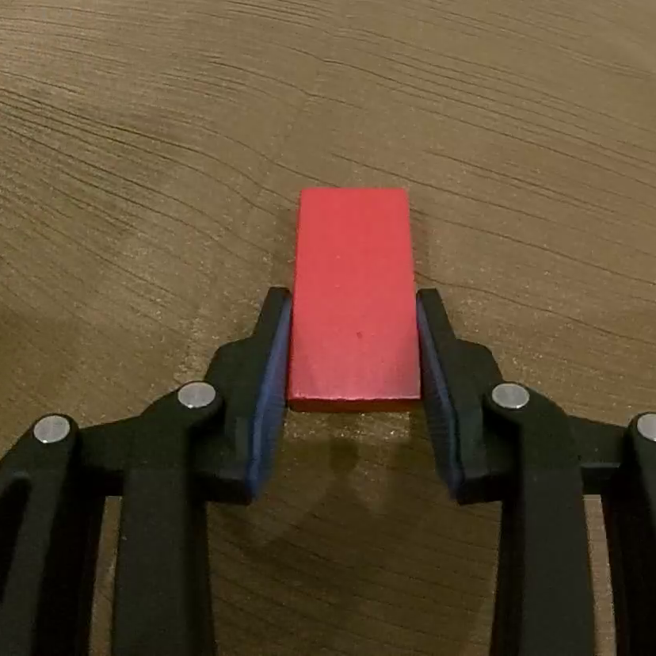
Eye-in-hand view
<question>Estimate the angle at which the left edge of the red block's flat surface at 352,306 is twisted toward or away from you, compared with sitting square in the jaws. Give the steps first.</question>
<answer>Normal (right, down, forward): x=-0.04, y=-0.34, z=-0.94
Line between the fingertips: x=1.00, y=0.01, z=-0.04
Result: 0 degrees</answer>
